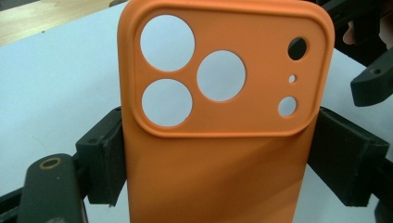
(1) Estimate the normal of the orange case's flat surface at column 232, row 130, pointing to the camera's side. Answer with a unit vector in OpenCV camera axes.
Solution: (0.10, 0.31, -0.95)
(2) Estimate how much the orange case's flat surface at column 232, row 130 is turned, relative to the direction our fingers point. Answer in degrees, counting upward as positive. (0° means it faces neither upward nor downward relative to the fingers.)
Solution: -1
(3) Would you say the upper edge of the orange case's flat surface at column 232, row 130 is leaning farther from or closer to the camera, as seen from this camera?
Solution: closer
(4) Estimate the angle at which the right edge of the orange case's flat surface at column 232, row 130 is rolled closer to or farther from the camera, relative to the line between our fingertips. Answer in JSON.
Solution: {"direction": "farther", "degrees": 6}
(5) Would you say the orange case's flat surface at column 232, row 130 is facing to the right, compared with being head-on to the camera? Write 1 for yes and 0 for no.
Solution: 1
